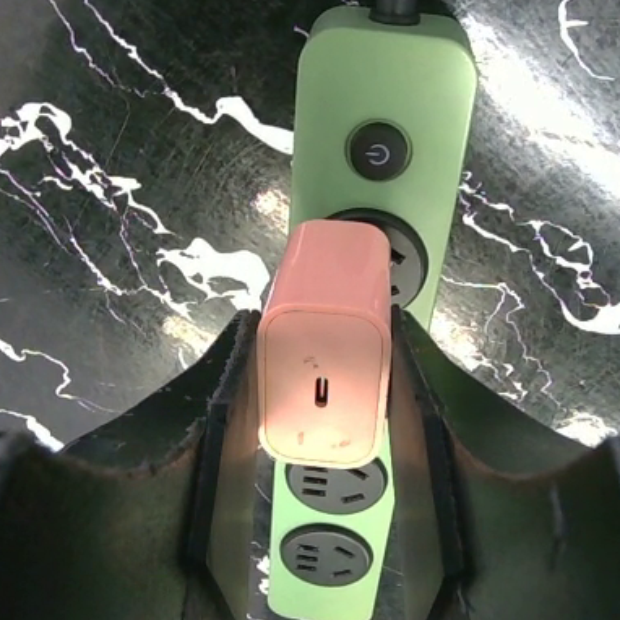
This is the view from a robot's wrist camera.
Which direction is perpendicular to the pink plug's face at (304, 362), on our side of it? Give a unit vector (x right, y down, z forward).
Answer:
x=-0.13, y=0.45, z=-0.88
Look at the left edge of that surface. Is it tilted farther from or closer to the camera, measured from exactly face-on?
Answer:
farther from the camera
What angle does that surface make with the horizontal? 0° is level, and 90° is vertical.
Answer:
8 degrees
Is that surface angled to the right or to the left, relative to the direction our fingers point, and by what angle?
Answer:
to the left by 6 degrees
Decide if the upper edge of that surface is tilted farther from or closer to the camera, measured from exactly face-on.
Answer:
closer to the camera
